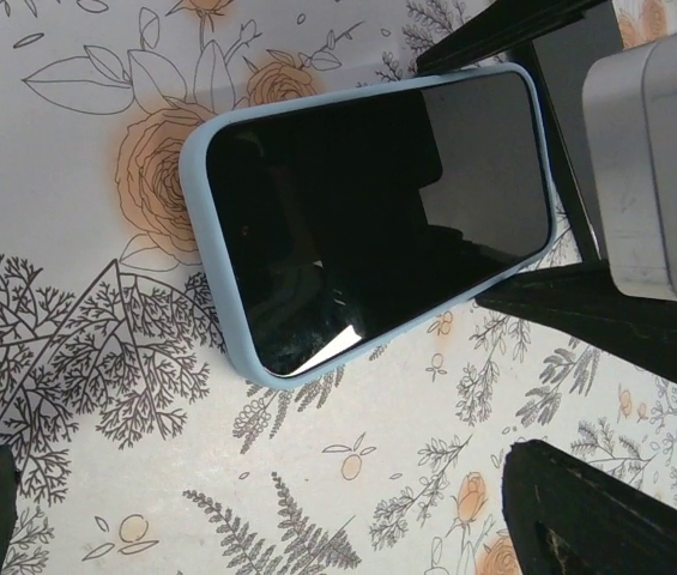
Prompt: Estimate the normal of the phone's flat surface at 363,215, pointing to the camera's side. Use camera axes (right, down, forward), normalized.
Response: (0.64, 0.01, -0.77)

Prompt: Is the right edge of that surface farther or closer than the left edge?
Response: farther

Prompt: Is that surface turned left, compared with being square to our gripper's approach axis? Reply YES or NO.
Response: NO

